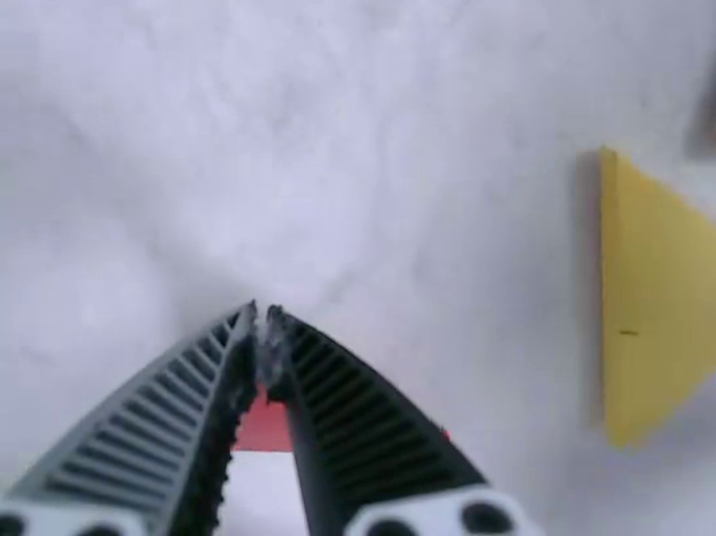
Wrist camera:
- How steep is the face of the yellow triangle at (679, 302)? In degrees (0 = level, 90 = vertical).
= 2°.
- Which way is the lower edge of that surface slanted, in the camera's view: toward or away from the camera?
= Away.
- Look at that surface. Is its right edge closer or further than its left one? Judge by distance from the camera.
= Further.
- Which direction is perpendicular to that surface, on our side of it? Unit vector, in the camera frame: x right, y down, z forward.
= x=0.11, y=0.41, z=-0.90
